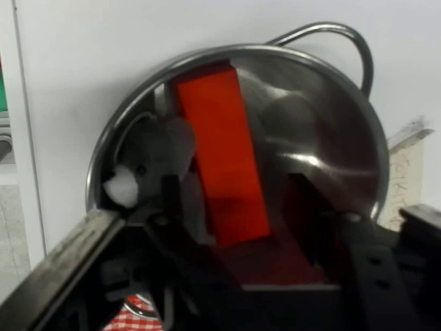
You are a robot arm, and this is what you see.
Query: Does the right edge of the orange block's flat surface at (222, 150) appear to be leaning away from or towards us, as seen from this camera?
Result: away
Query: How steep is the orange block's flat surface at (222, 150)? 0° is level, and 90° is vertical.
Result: 5 deg
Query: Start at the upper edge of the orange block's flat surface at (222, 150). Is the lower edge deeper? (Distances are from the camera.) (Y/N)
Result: Y
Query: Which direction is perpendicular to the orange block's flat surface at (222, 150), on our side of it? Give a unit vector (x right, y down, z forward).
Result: x=0.25, y=0.30, z=-0.92
